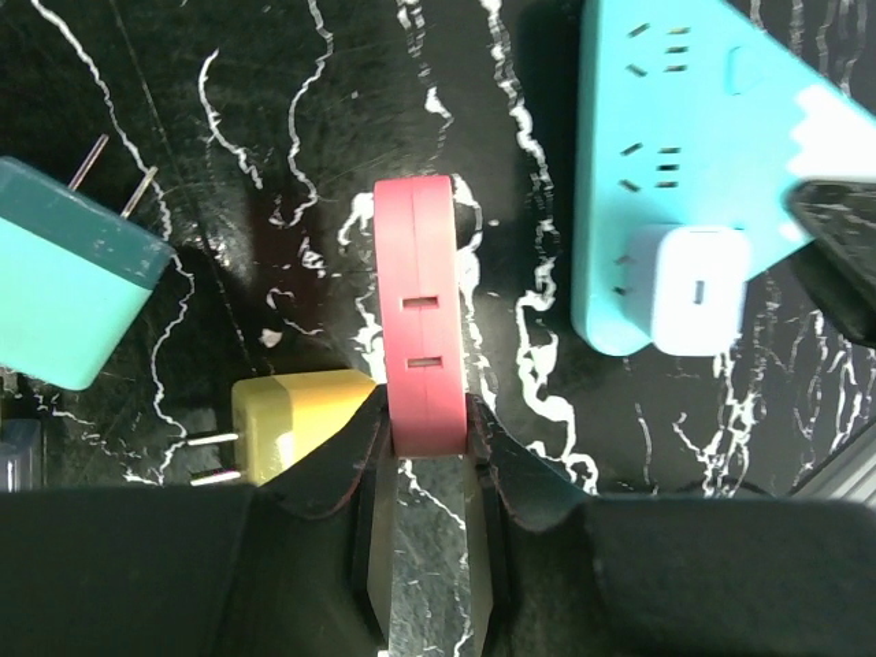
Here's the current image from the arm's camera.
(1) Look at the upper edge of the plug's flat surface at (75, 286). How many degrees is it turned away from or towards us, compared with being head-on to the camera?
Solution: 10° towards
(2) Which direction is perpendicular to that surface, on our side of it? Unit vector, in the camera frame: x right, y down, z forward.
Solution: x=0.49, y=0.23, z=-0.84
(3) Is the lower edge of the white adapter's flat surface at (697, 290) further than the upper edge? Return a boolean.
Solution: true
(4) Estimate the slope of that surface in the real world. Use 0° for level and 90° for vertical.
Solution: 38°
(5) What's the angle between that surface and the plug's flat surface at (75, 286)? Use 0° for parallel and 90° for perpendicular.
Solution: 37°
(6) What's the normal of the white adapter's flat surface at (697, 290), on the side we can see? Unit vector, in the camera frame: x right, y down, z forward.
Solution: x=-0.14, y=0.22, z=-0.96
